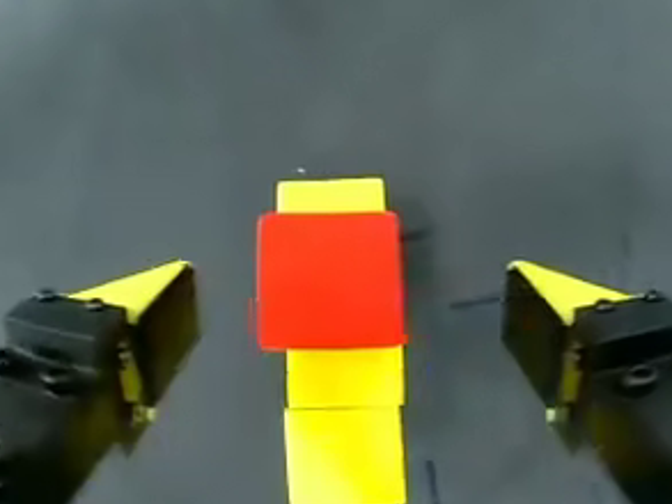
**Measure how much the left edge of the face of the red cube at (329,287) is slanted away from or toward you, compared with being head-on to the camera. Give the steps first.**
Normal (right, down, forward): (-0.04, -0.16, -0.99)
Result: away from me by 3°

